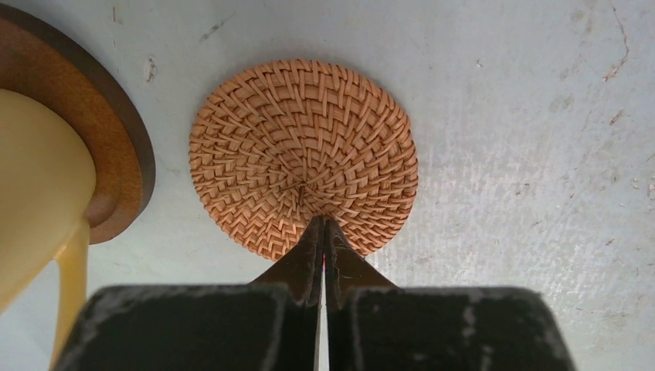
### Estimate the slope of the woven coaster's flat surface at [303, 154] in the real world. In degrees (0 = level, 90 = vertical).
5 degrees

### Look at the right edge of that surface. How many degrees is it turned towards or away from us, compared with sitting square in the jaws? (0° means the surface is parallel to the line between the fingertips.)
5 degrees towards us

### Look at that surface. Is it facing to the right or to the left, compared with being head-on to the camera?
To the left

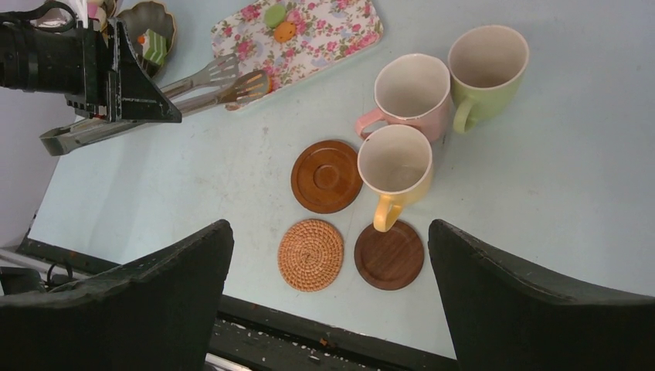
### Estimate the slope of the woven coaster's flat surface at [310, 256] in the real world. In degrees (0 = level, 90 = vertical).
1 degree

